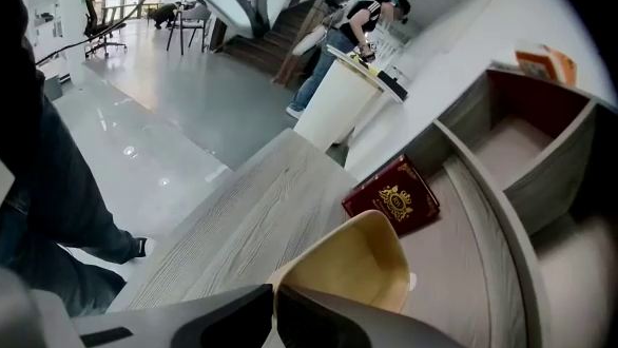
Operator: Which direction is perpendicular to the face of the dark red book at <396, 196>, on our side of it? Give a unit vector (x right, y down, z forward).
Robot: [-0.57, 0.22, -0.79]
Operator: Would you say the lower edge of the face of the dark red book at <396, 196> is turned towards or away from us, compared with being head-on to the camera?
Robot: away
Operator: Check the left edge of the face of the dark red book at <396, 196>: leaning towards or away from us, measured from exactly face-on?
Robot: away
